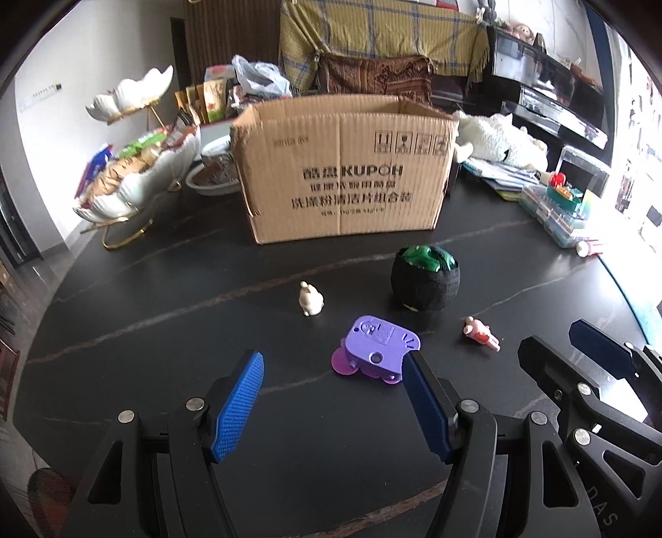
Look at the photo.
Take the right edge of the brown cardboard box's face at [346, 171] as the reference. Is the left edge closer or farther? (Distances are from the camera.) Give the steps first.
Normal (right, down, forward): [0.11, 0.73, -0.68]
Result: closer
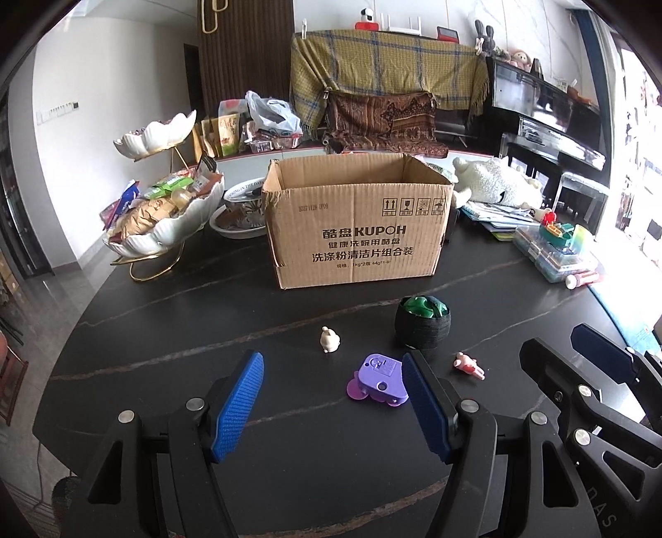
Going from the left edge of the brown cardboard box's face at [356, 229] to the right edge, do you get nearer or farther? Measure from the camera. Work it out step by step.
Normal (right, down, forward): [0.09, 0.64, -0.76]
Result: farther
